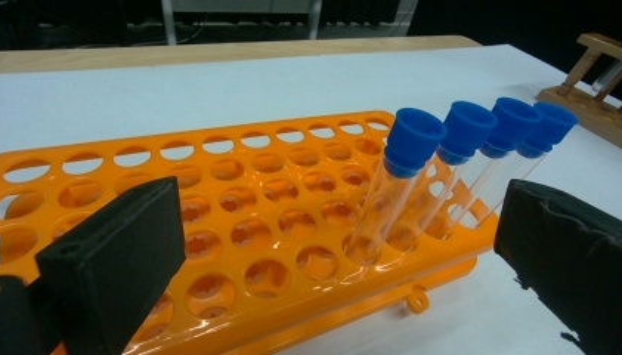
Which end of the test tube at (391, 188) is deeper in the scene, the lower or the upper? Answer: the lower end
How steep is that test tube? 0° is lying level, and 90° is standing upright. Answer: 86°
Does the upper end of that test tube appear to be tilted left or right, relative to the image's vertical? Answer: right
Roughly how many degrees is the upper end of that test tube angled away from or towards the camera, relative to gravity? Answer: 4° towards the camera
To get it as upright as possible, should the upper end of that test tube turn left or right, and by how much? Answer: turn it 1° right
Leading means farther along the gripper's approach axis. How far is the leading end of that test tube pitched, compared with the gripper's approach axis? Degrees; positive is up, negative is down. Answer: -61
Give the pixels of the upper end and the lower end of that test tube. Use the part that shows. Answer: (423, 111) and (359, 263)
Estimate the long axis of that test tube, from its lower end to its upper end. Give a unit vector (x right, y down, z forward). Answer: x=0.10, y=-0.69, z=-0.72
